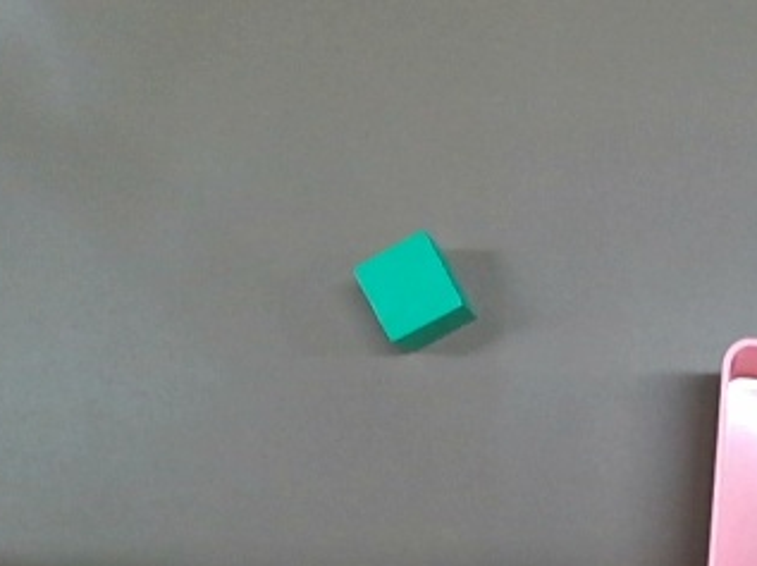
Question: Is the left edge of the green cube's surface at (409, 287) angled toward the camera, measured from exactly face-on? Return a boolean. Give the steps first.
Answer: Normal (right, down, forward): x=-0.30, y=-0.13, z=-0.95
Result: false

